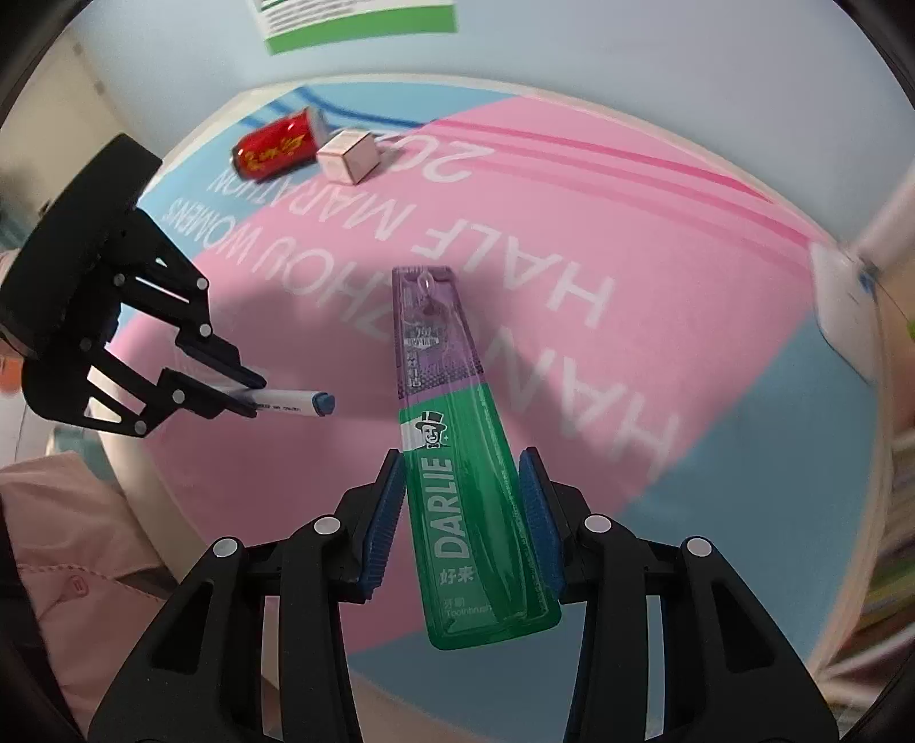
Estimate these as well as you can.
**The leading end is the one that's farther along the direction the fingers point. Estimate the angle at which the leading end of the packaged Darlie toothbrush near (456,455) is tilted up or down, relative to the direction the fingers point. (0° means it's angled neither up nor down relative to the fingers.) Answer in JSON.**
{"direction": "up", "degrees": 28}

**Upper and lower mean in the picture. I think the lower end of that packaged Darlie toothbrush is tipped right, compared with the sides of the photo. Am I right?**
yes

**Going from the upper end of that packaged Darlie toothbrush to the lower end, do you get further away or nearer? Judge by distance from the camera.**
nearer

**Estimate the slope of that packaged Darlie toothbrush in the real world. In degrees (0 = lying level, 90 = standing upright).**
25°

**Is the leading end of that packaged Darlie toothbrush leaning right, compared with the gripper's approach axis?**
no

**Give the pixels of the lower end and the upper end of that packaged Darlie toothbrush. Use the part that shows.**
(495,642) and (421,264)

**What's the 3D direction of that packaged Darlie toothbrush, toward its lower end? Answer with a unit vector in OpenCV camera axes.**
(0.16, 0.67, -0.72)

